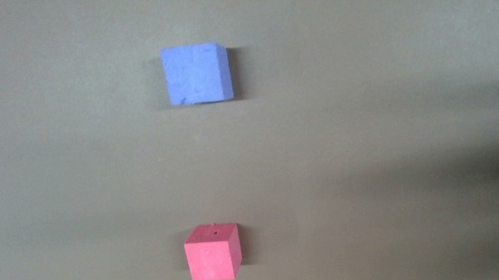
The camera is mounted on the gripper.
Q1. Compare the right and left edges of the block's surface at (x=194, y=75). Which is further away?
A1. left

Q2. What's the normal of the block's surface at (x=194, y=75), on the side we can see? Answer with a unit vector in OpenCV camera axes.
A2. x=-0.14, y=0.16, z=-0.98

